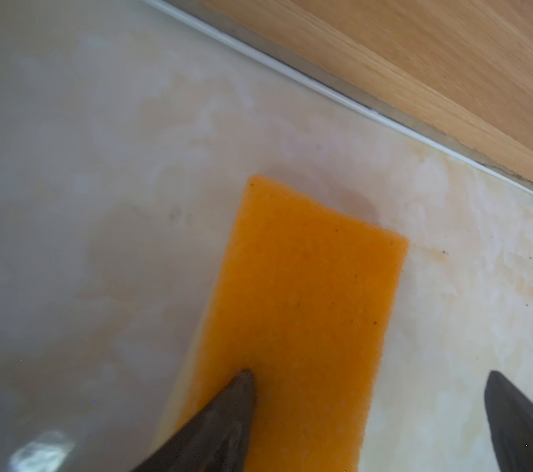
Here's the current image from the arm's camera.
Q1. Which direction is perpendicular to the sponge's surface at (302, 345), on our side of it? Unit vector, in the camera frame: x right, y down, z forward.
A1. x=-0.04, y=-0.06, z=-1.00

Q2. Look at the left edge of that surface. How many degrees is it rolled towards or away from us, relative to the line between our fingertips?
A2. towards us by 18°

